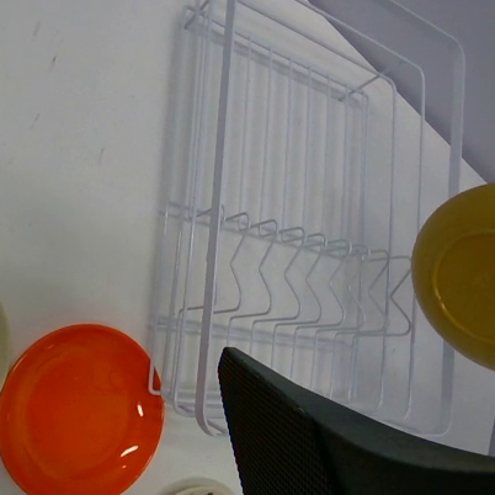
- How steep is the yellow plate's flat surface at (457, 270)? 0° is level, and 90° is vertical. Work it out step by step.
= Normal (right, down, forward): x=-0.59, y=0.18, z=-0.79
Up: x=0.67, y=-0.12, z=-0.73
Result: 81 degrees
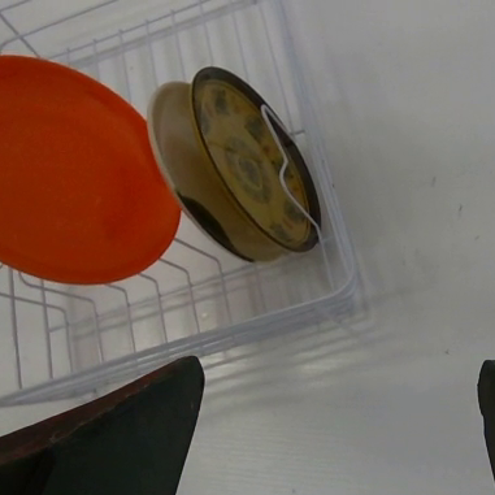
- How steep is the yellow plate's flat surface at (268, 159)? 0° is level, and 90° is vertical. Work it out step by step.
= Normal (right, down, forward): x=0.73, y=-0.39, z=-0.56
Up: x=-0.36, y=-0.35, z=-0.87
Result: 69 degrees
